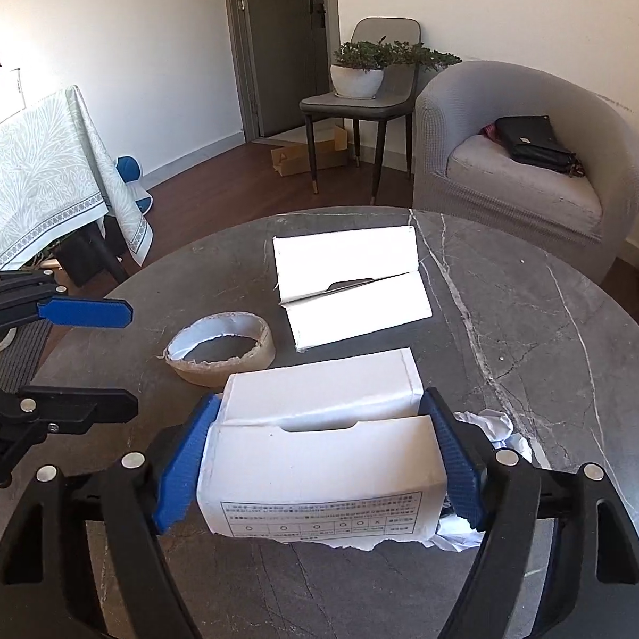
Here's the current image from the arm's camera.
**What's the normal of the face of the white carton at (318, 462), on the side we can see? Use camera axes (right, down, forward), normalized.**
[-0.08, -0.79, -0.61]

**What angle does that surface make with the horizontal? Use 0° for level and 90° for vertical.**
10°

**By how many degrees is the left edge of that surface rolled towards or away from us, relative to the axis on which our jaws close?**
5° away

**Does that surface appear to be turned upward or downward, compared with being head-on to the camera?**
up

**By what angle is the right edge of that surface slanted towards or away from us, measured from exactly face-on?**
5° towards

